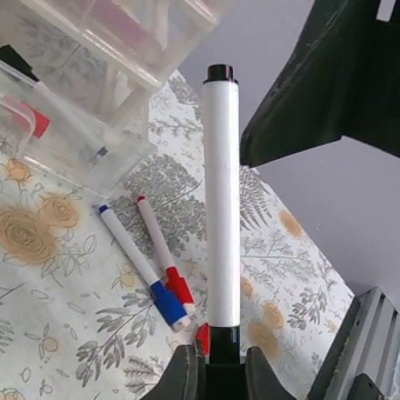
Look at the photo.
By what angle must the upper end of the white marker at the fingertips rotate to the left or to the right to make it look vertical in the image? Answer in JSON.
{"turn": "right", "degrees": 1}
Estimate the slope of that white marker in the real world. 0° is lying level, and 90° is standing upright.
32 degrees.
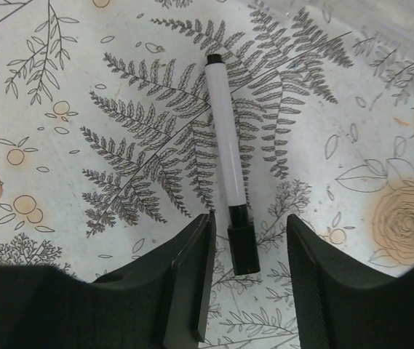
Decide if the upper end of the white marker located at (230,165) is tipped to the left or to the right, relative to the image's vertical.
Left.
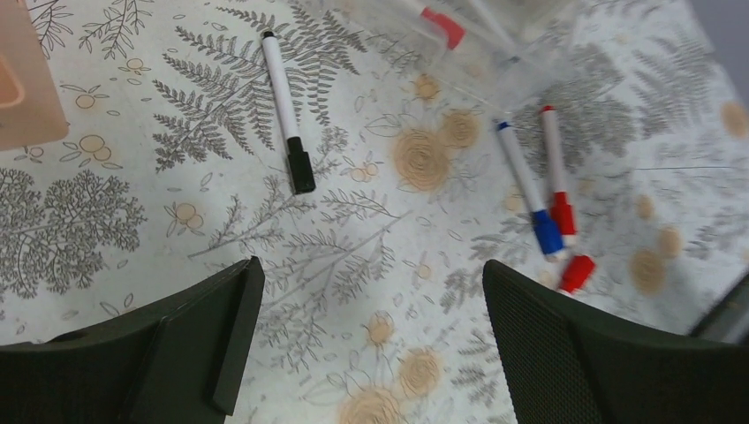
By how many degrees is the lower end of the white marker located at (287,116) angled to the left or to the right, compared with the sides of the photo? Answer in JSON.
{"direction": "right", "degrees": 14}
